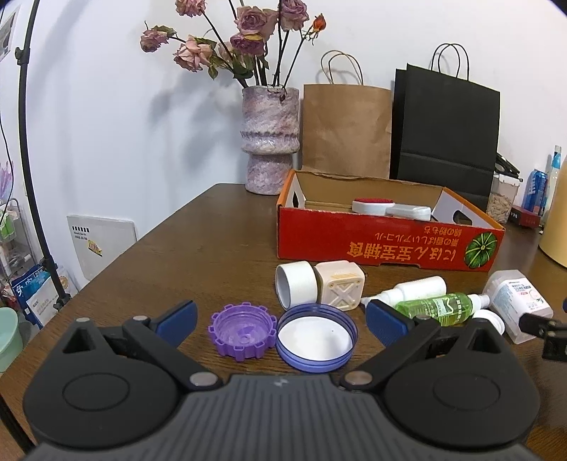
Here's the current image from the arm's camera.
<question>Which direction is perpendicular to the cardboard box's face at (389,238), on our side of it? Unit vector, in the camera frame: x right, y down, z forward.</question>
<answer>[-0.10, 0.46, -0.88]</answer>
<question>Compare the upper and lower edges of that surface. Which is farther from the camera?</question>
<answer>lower</answer>
